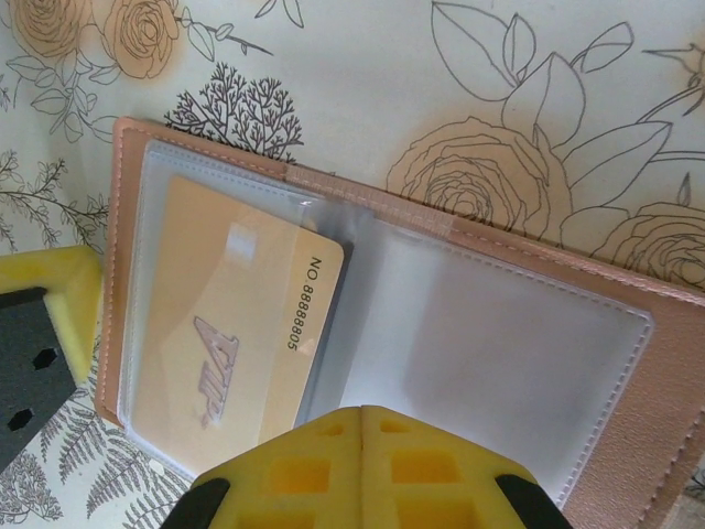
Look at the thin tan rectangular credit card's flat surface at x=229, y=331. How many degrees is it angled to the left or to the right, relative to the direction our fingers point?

To the left by 26°.

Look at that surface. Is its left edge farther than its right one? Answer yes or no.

Yes.

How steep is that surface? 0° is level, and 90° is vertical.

2°.

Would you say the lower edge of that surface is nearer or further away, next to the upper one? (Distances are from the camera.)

Further away.

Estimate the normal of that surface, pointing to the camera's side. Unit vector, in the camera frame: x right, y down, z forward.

x=-0.43, y=0.15, z=-0.89

